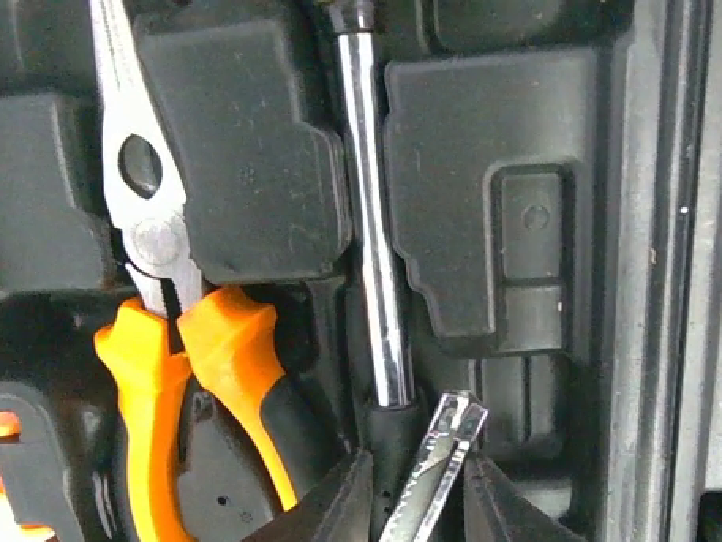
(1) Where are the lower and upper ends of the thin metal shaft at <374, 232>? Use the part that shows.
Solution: <394, 407> and <350, 32>
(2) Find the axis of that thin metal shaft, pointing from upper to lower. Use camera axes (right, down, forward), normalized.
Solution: x=0.12, y=0.96, z=0.25
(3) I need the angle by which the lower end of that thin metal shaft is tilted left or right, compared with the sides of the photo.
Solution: right by 7 degrees
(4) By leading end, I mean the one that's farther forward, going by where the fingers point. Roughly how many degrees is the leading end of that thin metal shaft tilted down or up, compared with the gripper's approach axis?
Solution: up by 66 degrees
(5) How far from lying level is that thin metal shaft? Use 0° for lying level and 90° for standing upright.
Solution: 3 degrees
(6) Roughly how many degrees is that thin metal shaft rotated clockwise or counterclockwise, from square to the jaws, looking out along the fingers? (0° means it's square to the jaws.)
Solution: counterclockwise by 5 degrees
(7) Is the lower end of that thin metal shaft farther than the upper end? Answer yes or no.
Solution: yes
